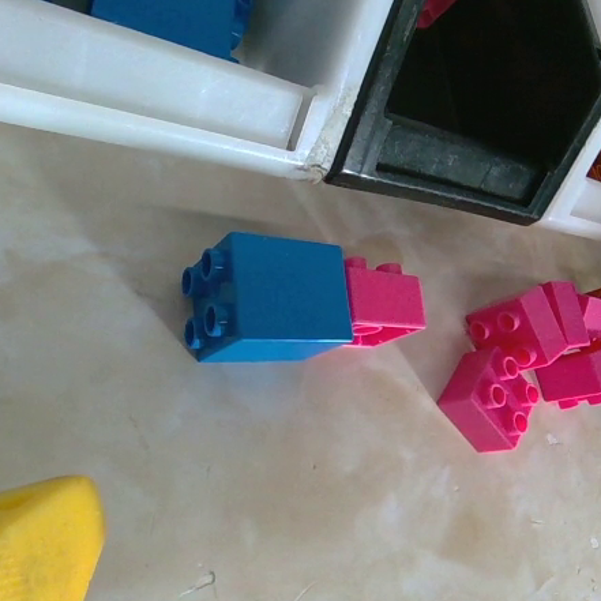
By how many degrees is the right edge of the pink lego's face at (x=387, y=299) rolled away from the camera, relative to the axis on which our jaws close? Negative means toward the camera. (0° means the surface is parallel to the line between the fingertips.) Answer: 35
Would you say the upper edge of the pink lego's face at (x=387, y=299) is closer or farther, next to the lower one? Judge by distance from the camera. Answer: farther
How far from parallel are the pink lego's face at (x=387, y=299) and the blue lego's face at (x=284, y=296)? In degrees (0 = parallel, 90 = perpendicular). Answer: 1 degree
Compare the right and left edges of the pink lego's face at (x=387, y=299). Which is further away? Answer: right
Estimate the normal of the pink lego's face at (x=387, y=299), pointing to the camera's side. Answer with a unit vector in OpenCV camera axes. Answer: [0.48, -0.29, -0.83]
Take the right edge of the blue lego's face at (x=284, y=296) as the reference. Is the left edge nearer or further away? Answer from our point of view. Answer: nearer
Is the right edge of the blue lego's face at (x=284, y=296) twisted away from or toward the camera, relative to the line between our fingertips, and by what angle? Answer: 36 degrees away
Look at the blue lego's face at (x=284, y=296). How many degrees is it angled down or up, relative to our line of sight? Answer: 20 degrees up
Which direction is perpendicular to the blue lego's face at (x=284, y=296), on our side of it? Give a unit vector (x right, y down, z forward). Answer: [0.49, -0.29, -0.82]
